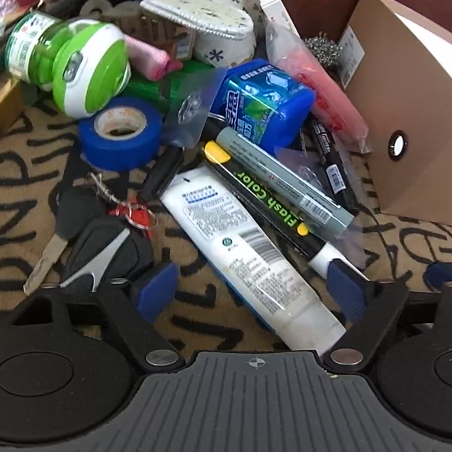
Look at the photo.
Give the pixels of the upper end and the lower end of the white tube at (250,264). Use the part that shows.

(176,175) and (328,350)

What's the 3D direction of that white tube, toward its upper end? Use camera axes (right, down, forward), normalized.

x=-0.59, y=-0.70, z=0.39

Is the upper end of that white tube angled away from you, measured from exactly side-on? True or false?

true

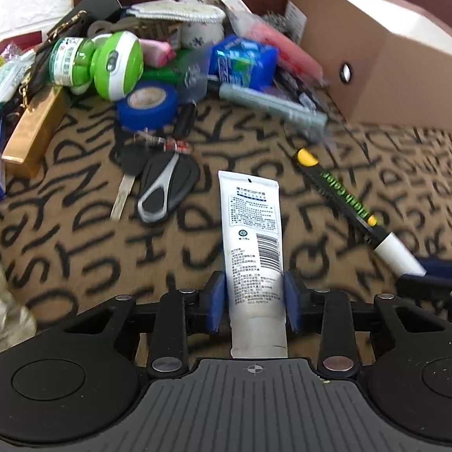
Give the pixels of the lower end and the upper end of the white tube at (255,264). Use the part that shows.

(260,360) and (250,168)

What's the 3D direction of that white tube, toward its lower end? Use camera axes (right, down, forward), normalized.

x=0.01, y=0.93, z=-0.37

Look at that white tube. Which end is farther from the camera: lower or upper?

upper

